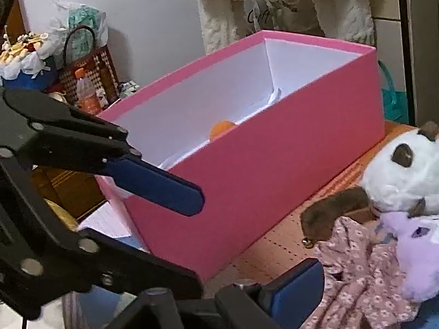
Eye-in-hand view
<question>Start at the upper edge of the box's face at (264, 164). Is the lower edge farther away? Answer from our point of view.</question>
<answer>yes</answer>
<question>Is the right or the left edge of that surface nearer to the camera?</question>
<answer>left</answer>
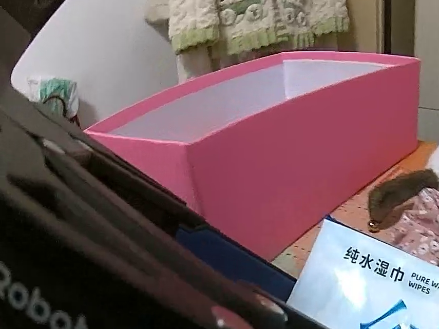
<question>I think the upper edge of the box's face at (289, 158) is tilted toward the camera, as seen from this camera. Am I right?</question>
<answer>yes</answer>
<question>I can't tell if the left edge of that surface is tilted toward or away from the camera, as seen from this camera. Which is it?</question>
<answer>toward</answer>
